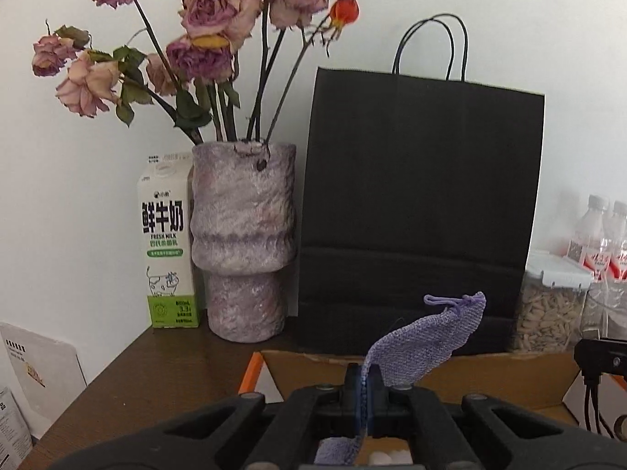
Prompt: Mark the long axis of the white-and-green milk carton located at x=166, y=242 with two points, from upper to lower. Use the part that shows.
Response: x=165, y=153 and x=176, y=330

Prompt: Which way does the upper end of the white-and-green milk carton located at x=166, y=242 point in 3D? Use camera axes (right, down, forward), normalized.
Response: (0.03, -0.98, -0.18)

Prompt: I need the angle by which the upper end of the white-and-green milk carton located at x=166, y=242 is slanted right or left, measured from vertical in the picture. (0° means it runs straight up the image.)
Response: 4° left

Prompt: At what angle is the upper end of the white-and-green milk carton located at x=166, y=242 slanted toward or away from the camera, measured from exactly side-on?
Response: 11° toward

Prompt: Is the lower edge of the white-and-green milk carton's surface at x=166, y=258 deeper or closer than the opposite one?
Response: deeper

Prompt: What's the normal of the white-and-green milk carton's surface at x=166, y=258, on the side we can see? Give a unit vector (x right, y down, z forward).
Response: (0.10, 0.19, -0.98)

